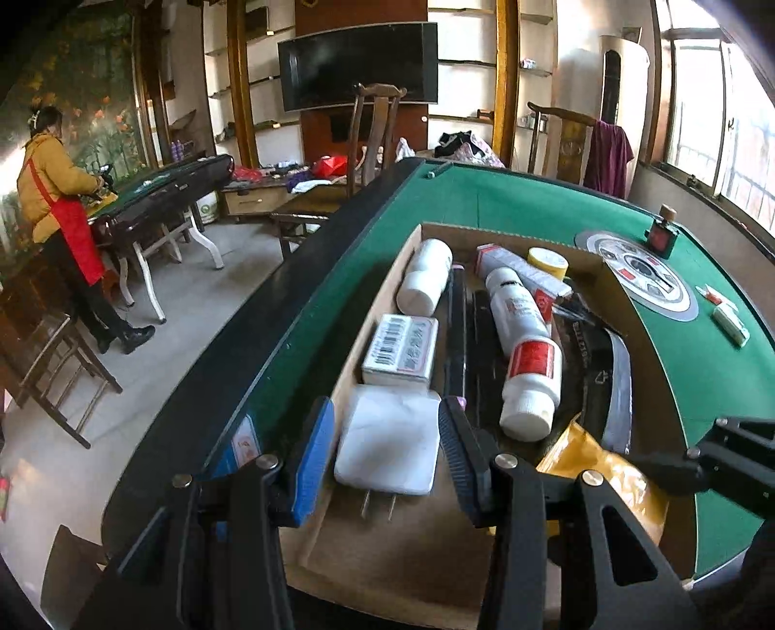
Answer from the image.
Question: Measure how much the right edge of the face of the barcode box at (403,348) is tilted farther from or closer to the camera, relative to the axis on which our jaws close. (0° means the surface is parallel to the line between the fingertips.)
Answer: 4° closer

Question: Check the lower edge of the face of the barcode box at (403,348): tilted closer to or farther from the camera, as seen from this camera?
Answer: closer

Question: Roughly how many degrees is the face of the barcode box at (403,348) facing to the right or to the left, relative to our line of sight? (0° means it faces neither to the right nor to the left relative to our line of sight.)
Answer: 1° left

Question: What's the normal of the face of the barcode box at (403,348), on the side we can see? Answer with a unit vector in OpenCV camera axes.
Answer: x=-0.05, y=-0.76, z=-0.65

